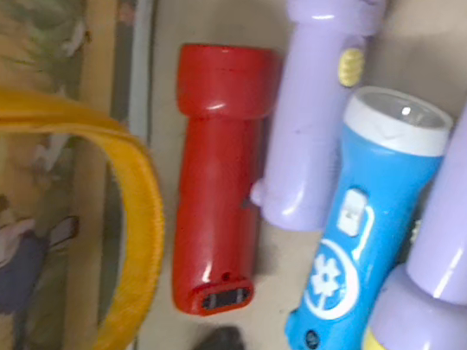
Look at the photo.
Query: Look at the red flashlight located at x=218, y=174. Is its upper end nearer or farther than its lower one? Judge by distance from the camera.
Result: Nearer.
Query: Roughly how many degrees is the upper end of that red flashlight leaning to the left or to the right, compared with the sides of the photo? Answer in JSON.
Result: {"direction": "right", "degrees": 4}
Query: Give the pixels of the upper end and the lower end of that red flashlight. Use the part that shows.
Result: x=228, y=46 and x=208, y=314
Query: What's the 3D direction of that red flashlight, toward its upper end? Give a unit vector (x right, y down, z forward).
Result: (0.03, -0.97, -0.23)
